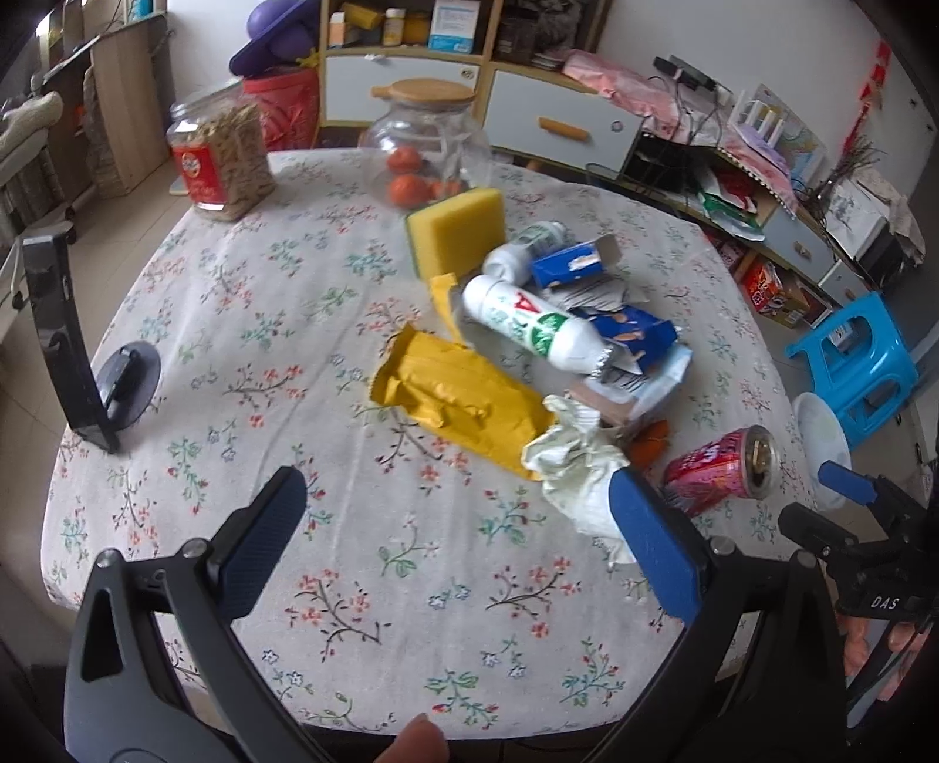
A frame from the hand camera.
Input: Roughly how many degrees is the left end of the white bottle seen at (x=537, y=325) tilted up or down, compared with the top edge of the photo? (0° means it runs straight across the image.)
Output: Up by 30 degrees
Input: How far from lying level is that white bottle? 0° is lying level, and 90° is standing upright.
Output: 13 degrees
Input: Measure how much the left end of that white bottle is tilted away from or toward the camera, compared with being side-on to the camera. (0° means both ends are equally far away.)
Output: Away by 21 degrees
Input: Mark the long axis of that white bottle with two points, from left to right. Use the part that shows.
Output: (x=465, y=286) and (x=606, y=366)
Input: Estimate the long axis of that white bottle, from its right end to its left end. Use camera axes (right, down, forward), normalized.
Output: (-0.75, -0.52, 0.41)
